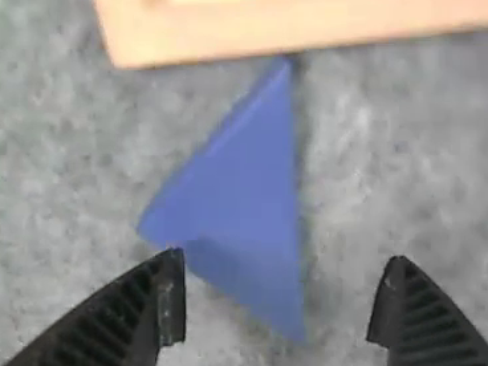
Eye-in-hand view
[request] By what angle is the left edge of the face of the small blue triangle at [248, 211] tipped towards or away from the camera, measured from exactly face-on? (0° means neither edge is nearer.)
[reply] away from the camera by 3 degrees
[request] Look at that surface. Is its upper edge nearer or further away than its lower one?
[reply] nearer
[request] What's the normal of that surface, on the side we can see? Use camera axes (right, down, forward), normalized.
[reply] (-0.06, 0.43, -0.90)
